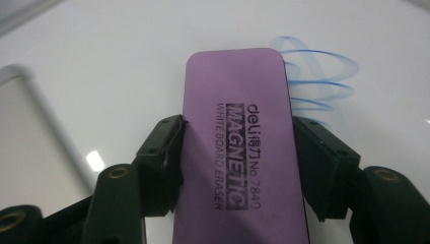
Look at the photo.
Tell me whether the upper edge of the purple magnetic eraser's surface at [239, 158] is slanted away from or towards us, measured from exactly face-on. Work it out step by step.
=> Normal (right, down, forward): x=-0.10, y=-0.34, z=-0.94
Result: Away from us.
